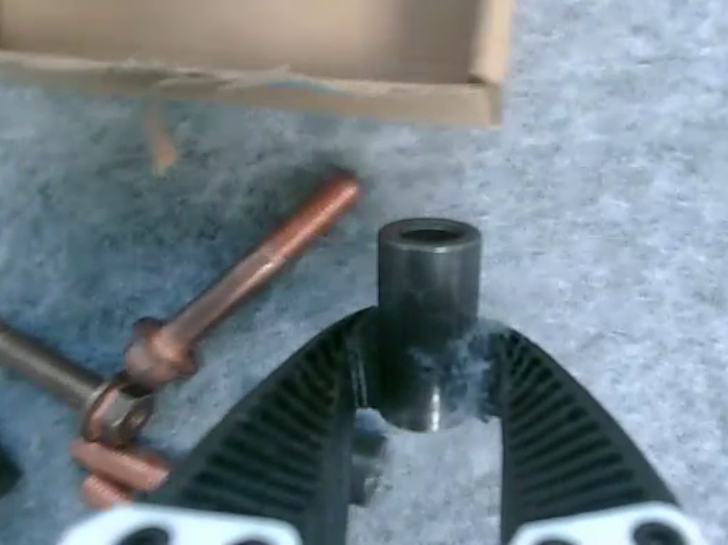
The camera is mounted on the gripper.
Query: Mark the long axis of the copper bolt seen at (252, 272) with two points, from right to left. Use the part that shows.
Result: (356, 180) and (133, 377)
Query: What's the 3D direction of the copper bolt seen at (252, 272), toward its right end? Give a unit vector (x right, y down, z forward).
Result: x=0.74, y=-0.67, z=-0.11
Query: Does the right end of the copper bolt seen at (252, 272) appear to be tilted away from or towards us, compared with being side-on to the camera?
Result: towards us
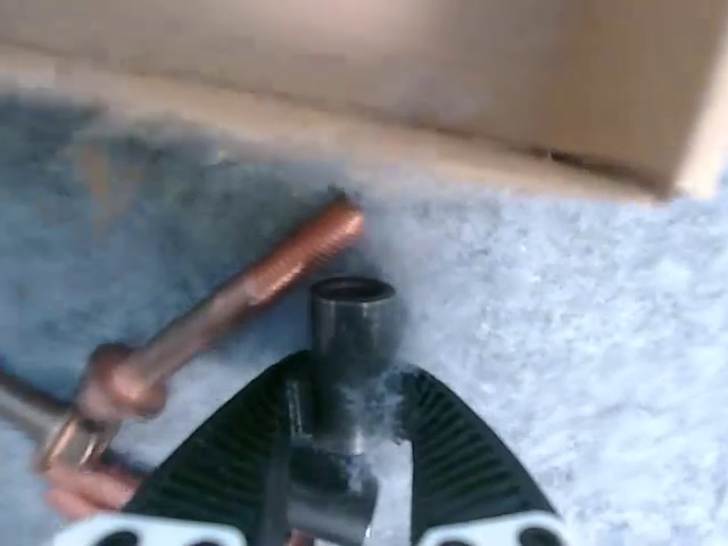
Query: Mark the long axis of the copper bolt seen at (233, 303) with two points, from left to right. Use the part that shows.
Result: (85, 413) and (359, 209)
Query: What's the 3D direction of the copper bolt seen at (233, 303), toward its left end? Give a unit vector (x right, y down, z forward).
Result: x=-0.80, y=0.58, z=0.14
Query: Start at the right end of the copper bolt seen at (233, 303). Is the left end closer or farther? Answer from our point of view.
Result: farther
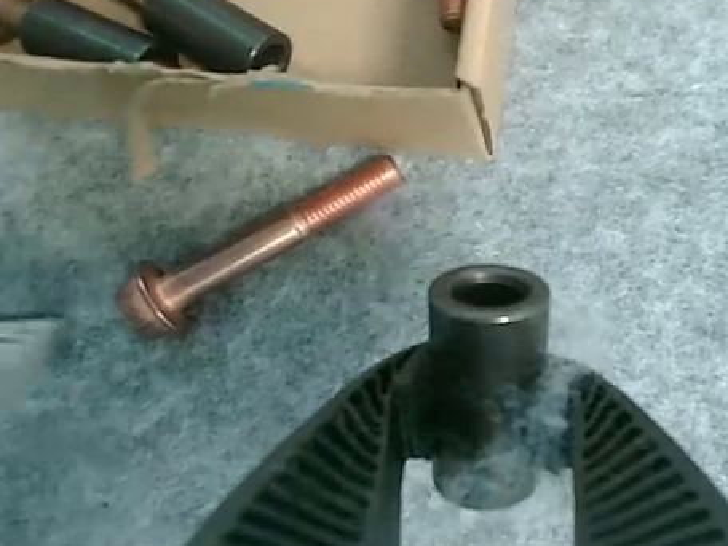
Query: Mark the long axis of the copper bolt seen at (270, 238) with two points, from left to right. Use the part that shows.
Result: (126, 319) and (397, 167)
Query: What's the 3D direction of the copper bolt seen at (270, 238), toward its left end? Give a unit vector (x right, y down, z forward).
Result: x=-0.86, y=0.51, z=0.05
